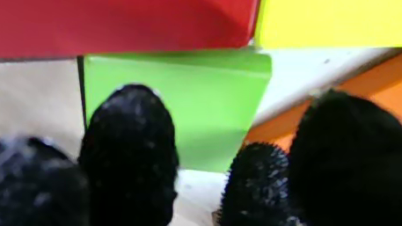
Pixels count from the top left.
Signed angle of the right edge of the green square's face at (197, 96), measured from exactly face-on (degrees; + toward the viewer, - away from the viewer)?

-5

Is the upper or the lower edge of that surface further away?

lower

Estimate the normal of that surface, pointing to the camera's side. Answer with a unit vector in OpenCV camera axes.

[0.07, 0.68, -0.73]

